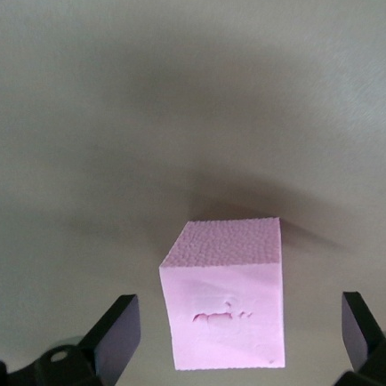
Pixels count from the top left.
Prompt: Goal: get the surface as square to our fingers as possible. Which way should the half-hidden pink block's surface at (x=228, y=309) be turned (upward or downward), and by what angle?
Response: turn it 5° up

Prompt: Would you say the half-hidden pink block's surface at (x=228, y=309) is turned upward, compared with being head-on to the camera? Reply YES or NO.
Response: NO

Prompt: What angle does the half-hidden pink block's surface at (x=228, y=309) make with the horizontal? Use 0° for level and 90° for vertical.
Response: 3°

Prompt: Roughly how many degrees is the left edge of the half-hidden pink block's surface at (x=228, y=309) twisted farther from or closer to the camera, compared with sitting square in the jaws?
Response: 2° farther

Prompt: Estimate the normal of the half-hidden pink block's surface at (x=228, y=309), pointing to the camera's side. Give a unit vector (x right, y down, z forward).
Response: x=-0.21, y=0.25, z=-0.94

